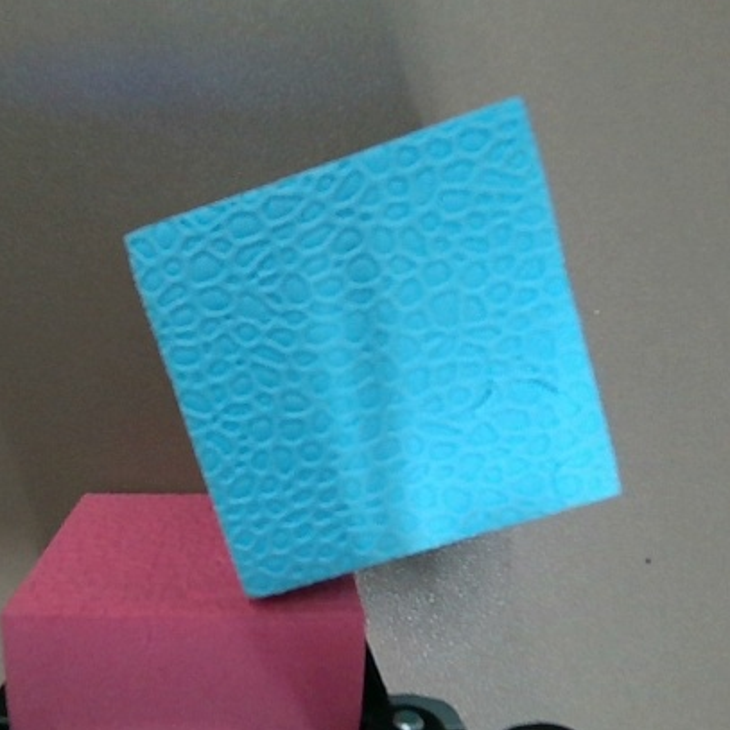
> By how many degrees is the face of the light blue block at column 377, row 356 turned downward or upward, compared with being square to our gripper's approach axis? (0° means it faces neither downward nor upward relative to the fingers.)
3 degrees down.
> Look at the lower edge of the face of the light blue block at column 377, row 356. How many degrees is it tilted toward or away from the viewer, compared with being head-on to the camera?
6 degrees away.
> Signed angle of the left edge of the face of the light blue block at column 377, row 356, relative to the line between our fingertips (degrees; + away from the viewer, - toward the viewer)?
4
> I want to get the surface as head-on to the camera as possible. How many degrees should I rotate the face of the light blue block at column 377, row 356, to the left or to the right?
Turn it 7 degrees left.
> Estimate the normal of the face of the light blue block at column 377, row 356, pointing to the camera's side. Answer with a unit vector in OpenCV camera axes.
[0.11, 0.12, -0.99]
